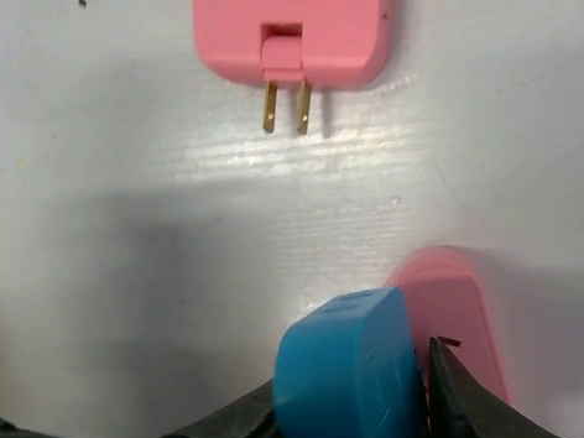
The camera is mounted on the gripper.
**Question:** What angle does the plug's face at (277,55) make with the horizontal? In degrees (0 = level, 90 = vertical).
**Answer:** 3°.

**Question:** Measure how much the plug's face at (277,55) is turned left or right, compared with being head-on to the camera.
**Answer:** Left by 26°.

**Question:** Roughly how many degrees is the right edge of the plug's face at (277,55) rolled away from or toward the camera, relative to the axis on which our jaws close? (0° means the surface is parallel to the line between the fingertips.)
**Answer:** Toward the camera by 13°.

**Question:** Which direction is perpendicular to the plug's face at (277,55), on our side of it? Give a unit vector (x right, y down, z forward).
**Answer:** (-0.42, 0.13, -0.90)

